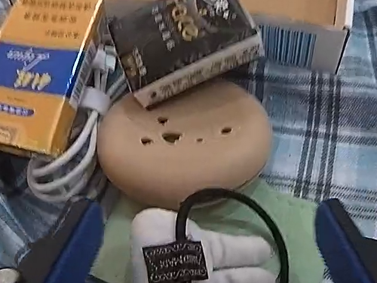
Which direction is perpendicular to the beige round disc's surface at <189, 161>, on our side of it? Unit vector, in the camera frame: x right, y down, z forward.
(-0.05, -0.67, -0.74)
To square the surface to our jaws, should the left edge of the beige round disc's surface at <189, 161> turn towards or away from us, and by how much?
turn it towards us by 1°
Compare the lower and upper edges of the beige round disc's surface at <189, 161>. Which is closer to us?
lower
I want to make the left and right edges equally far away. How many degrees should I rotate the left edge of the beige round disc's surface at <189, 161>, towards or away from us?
turn it towards us by 4°
